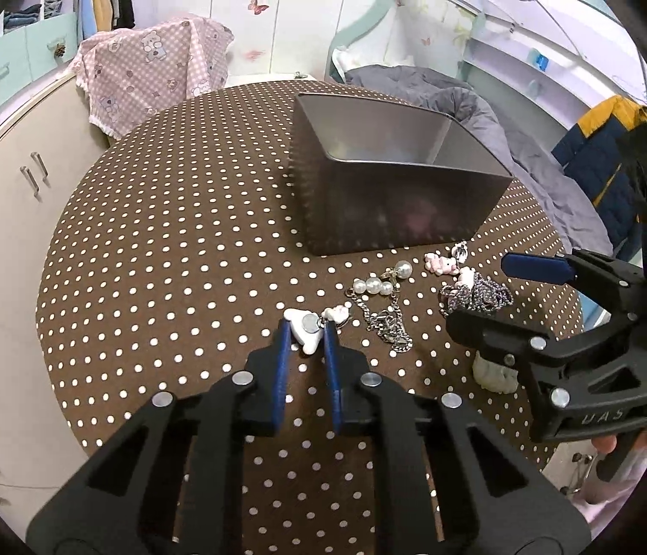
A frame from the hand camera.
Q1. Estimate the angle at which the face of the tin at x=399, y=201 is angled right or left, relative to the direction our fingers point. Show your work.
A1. Normal (right, down, forward): [0.24, 0.84, -0.49]
Fingers: [-0.07, -0.31, 0.95]
Result: 15° right

